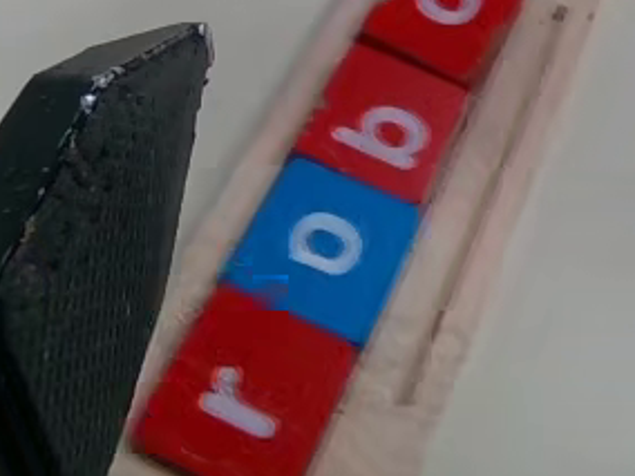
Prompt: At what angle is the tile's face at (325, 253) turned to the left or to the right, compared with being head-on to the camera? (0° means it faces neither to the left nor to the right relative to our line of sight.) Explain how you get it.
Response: Normal (right, down, forward): x=0.07, y=-0.32, z=-0.95
Result: 4 degrees to the right

